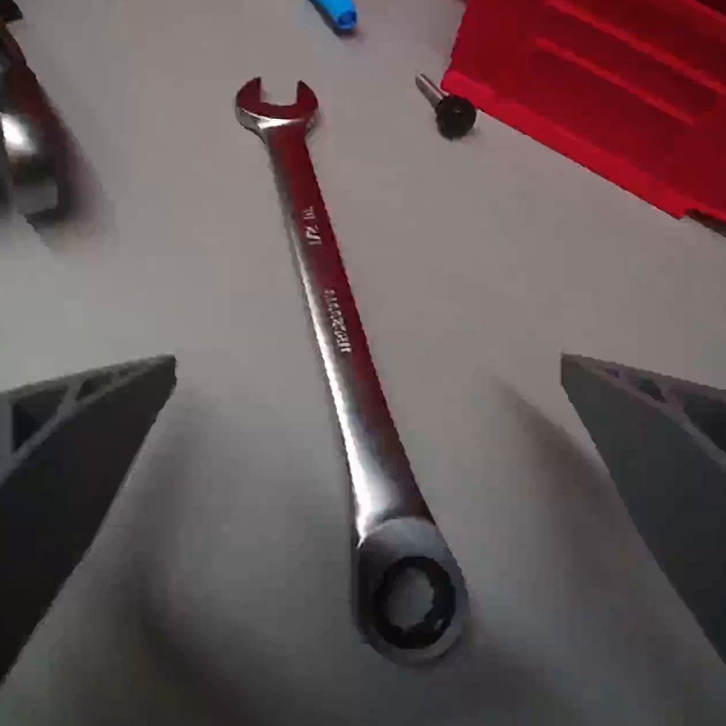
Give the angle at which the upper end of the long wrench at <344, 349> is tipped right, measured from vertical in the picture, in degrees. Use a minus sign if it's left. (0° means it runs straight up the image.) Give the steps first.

Ends: upper <268, 74>; lower <435, 658>
Result: -16

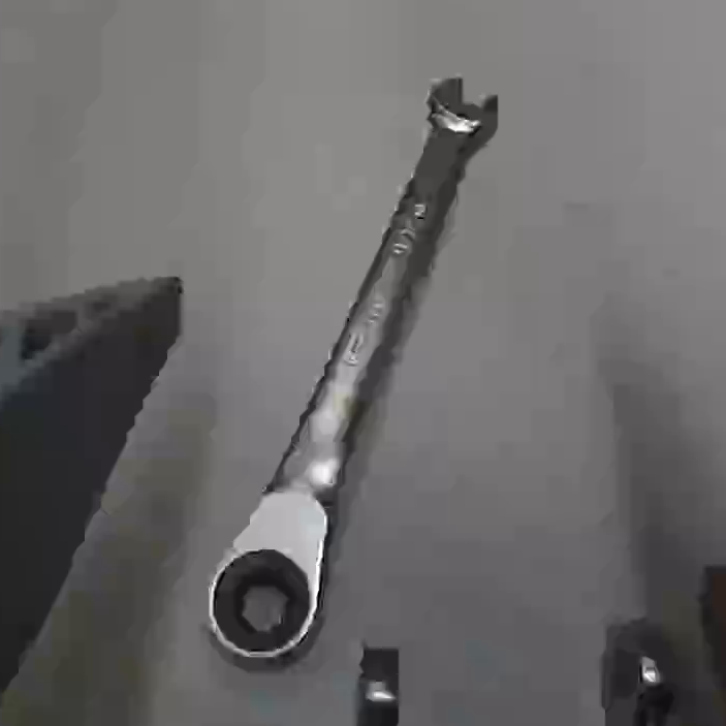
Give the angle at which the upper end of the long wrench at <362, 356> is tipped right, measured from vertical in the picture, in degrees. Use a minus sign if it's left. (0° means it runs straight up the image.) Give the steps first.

Ends: upper <476, 85>; lower <233, 658>
Result: 23

